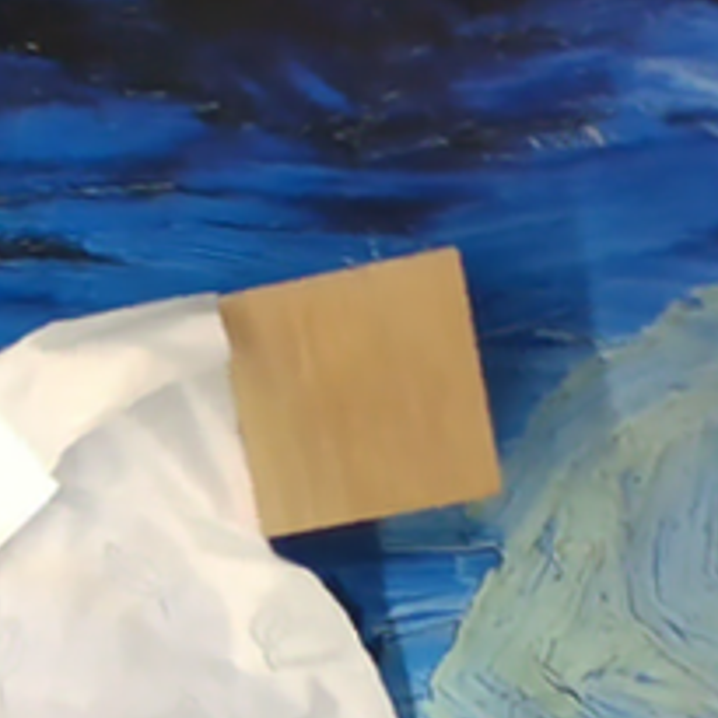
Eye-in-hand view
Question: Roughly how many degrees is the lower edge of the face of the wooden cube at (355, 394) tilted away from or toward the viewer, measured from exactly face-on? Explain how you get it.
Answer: Normal (right, down, forward): (0.07, 0.03, -1.00)
Result: Away by 3°

